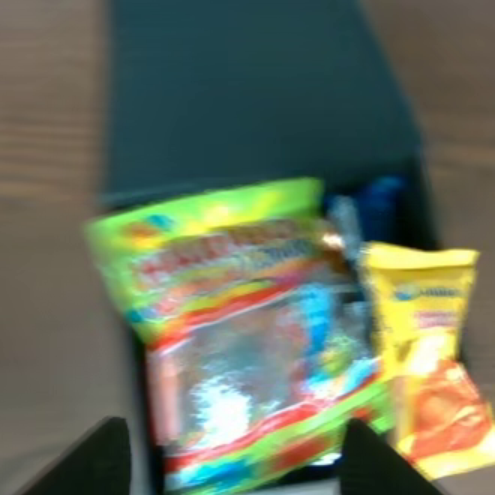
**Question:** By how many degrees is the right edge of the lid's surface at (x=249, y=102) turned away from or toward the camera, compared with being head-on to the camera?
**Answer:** 7° toward the camera

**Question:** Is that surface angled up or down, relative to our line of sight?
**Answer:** Up

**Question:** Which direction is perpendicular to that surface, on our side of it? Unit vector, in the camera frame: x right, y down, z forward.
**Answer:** x=-0.07, y=-0.60, z=-0.79

